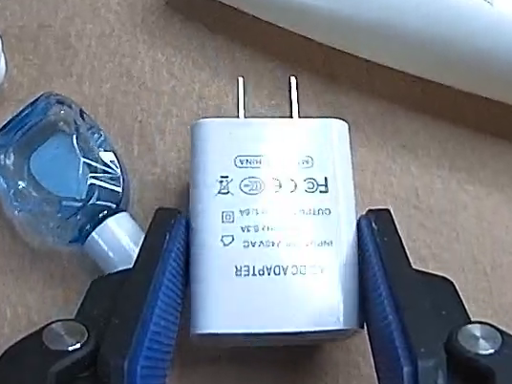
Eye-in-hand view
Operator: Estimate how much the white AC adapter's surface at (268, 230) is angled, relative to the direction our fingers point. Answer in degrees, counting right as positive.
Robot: 2
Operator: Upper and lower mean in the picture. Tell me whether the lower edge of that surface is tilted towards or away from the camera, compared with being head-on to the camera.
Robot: towards the camera
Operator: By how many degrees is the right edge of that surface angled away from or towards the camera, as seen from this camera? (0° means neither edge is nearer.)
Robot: away from the camera by 2°
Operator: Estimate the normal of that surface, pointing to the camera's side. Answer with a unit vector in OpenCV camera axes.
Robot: [0.01, -0.32, -0.95]
